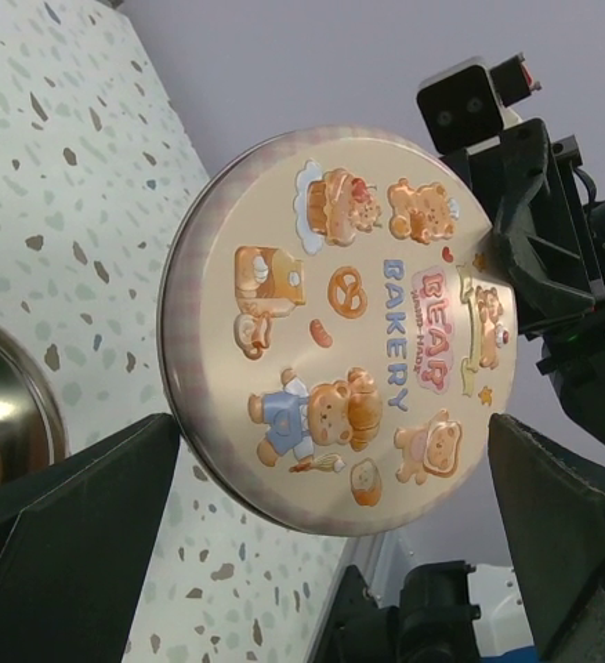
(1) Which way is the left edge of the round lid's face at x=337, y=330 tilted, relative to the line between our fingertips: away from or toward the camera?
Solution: Toward.
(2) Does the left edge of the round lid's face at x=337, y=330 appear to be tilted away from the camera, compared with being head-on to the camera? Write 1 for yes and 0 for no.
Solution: 0
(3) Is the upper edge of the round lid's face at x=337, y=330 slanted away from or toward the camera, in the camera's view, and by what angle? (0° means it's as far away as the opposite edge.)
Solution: Away by 2 degrees.
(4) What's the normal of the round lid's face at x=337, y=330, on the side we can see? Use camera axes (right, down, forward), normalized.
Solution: [0.50, -0.03, -0.87]
